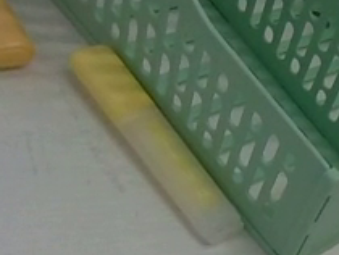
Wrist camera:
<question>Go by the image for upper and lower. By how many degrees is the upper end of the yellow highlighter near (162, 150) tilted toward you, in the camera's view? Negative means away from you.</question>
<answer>-23</answer>
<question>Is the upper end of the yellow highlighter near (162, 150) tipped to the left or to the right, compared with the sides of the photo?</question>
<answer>To the left.</answer>
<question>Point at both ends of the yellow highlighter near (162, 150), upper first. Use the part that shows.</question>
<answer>(83, 48) and (228, 238)</answer>
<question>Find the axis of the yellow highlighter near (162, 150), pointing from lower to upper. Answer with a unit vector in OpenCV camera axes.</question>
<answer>(-0.52, -0.76, 0.40)</answer>
